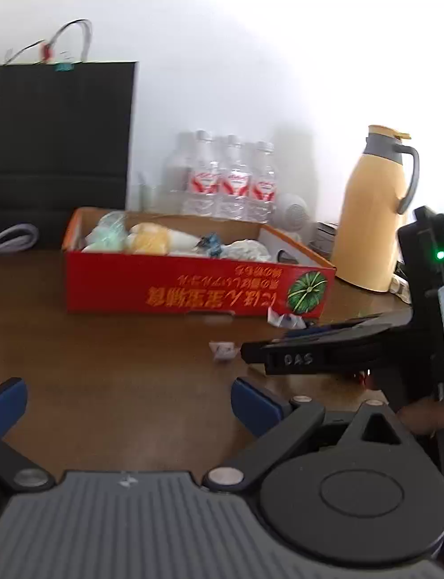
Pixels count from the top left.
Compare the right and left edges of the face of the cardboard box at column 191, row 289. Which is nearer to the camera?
the left edge
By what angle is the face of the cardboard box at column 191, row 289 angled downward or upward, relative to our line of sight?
downward by 28 degrees
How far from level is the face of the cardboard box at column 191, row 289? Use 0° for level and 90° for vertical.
87 degrees
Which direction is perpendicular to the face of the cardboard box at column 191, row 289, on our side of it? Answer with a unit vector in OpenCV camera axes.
x=0.32, y=0.46, z=-0.83
